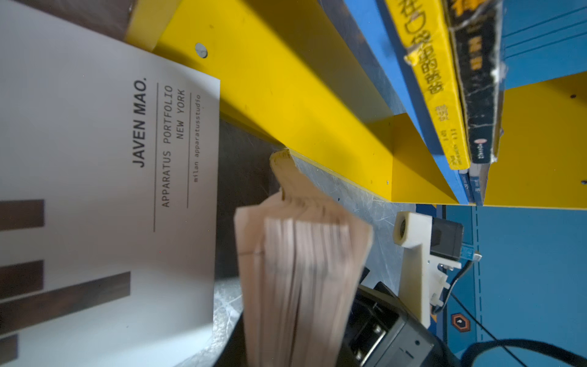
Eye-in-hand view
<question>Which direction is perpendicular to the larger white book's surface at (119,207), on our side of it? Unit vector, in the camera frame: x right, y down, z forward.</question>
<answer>x=0.73, y=0.08, z=-0.68</answer>
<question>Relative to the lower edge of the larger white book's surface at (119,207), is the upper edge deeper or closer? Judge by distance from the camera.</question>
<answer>Closer</answer>
